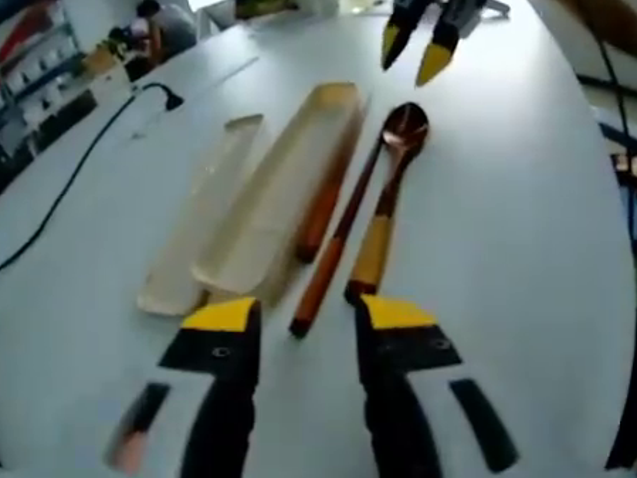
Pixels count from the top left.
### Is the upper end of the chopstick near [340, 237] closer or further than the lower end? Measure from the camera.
Further

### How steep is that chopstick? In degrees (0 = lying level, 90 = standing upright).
1 deg

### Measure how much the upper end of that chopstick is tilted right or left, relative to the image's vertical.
Right by 23 deg

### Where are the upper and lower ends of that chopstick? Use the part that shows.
[381, 134] and [294, 336]

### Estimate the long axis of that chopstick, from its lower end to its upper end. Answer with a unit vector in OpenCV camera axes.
[0.37, -0.77, 0.52]

